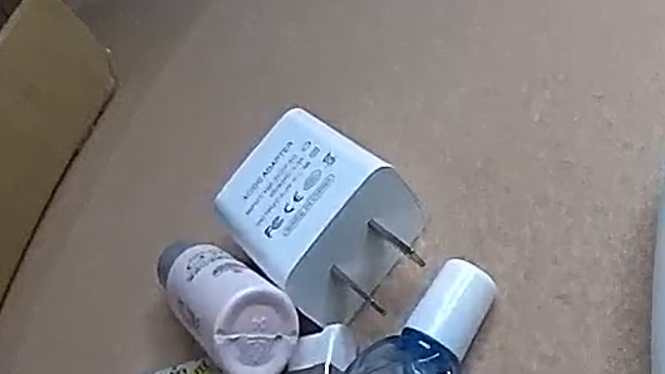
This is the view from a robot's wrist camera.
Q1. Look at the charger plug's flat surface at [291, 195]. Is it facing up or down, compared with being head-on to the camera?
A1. up

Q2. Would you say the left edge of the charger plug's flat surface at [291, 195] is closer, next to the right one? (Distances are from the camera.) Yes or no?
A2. no

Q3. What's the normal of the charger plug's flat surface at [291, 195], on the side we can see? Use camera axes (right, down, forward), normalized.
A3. x=-0.56, y=-0.57, z=-0.60

